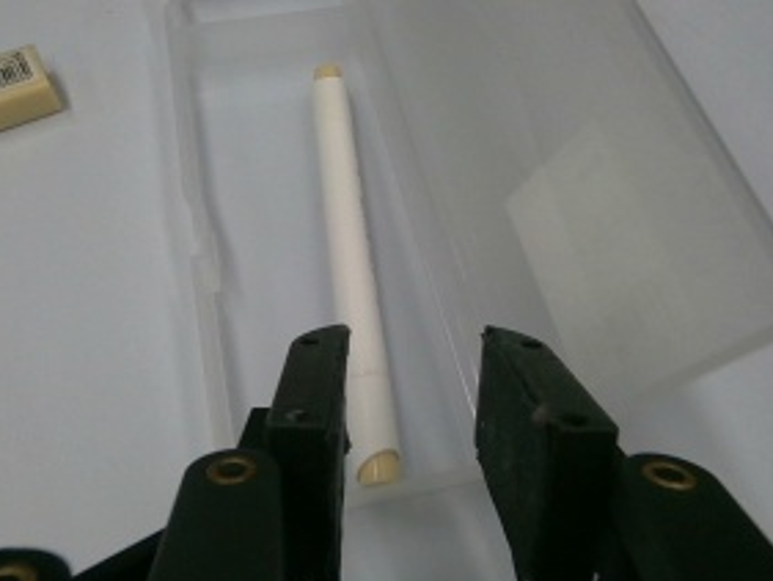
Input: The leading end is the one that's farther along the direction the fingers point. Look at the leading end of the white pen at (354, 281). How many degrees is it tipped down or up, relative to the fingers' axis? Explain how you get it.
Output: Ends: upper (323, 67); lower (384, 484)
Axis, lower to upper (right, down, forward): (-0.15, -0.87, 0.47)
Fingers: (-0.06, -0.24, 0.97)
Result: Up by 47 degrees.
